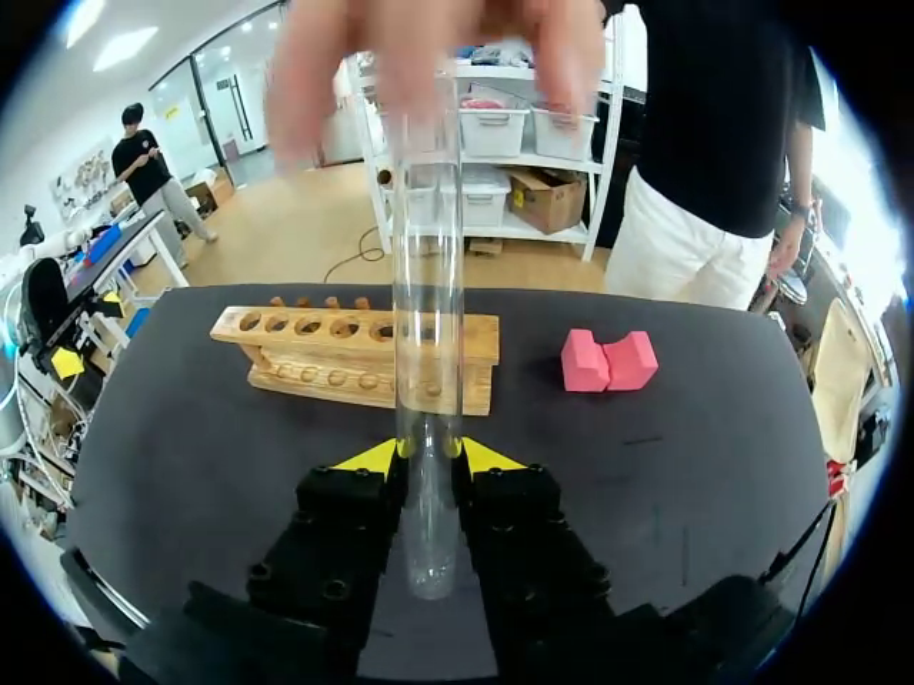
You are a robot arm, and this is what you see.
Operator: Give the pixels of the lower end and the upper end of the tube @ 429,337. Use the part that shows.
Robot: 434,598 and 429,74
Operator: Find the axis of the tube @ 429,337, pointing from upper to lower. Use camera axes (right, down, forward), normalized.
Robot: [0.01, 1.00, 0.04]
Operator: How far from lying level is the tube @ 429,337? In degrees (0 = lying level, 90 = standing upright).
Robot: 40 degrees.
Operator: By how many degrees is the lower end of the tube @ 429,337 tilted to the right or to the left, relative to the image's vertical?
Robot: 1 degree right.
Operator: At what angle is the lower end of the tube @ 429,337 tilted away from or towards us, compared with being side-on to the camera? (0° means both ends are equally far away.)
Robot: 3 degrees away.
